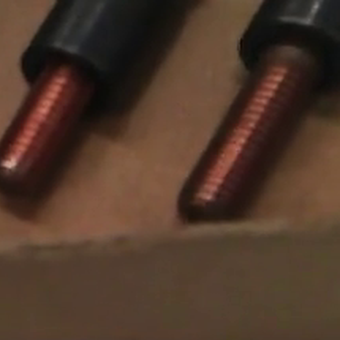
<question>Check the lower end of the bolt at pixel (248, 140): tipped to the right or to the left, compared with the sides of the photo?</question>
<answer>to the left</answer>
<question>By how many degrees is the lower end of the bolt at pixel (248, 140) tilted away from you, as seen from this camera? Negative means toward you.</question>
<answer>-30</answer>
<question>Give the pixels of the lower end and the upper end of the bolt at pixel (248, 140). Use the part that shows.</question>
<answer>(196, 225) and (304, 47)</answer>
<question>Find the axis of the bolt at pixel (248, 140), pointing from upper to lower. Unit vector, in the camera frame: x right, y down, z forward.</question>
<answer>[-0.43, 0.79, -0.44]</answer>
